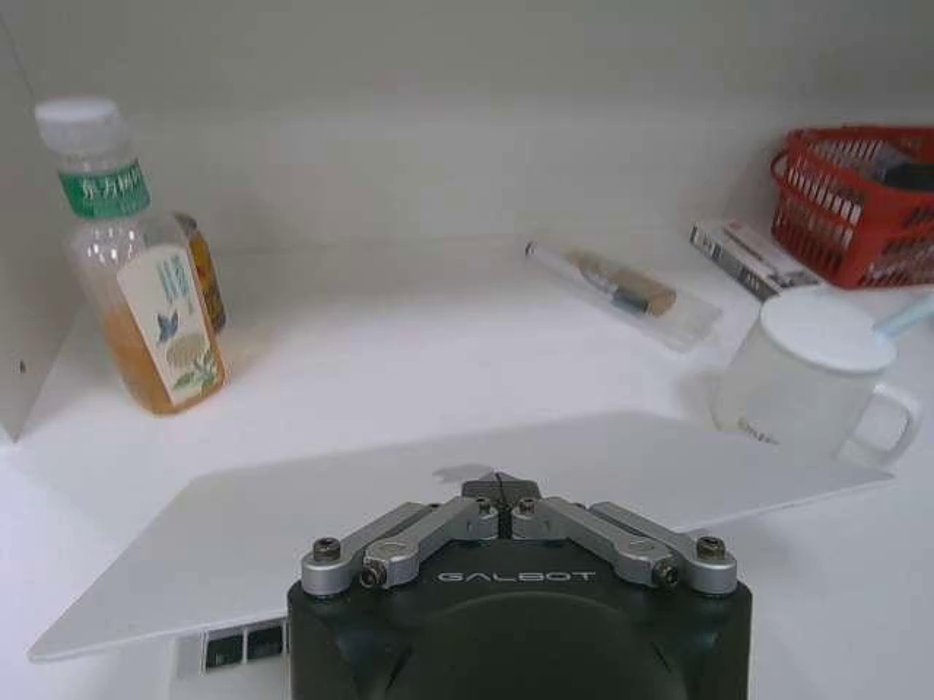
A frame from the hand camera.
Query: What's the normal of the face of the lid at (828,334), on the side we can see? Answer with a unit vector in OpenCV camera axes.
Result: x=0.02, y=-0.78, z=-0.63
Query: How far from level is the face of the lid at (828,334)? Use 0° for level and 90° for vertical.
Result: 2 degrees
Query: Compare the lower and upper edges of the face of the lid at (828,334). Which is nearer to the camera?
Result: the lower edge
